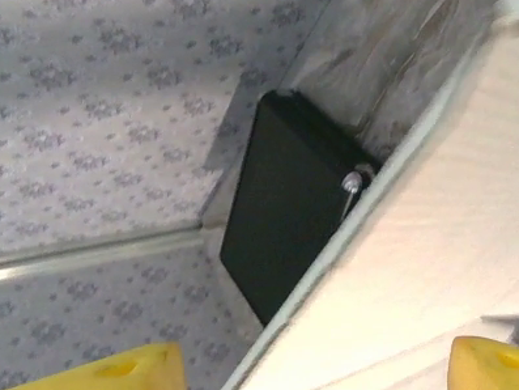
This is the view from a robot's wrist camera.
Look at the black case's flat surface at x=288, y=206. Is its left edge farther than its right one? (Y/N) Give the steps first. Normal (right, down, forward): x=-0.85, y=0.14, z=-0.51
Result: Y
